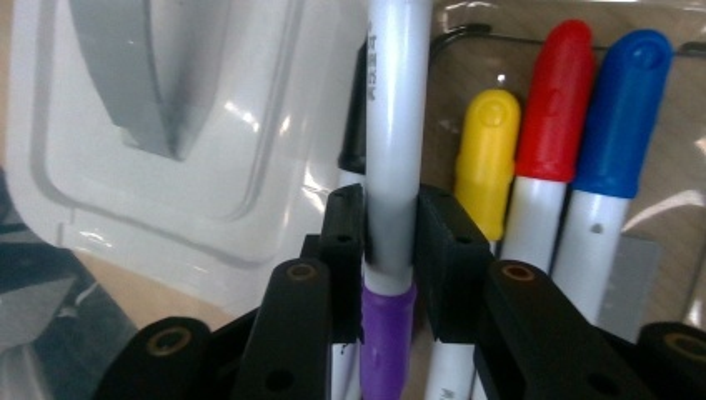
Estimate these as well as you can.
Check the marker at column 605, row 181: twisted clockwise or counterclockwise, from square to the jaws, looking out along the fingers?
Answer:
Clockwise
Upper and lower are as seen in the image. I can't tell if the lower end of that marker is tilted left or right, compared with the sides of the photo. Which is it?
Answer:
Left
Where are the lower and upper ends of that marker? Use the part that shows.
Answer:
column 569, row 315 and column 646, row 30
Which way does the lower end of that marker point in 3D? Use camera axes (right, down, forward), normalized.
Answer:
[-0.15, 0.98, 0.16]
